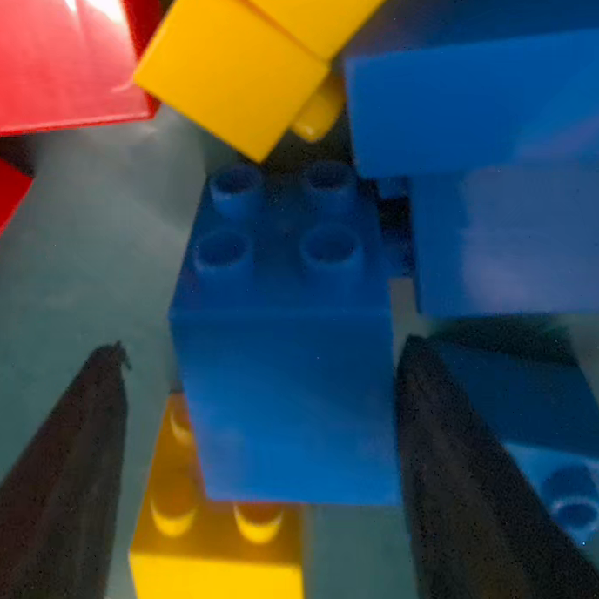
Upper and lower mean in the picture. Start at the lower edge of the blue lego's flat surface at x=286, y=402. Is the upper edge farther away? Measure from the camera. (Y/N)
N
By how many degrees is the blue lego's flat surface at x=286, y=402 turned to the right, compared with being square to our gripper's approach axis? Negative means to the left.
-5
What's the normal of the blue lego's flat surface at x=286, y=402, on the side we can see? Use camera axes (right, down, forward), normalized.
[-0.01, 0.66, -0.75]
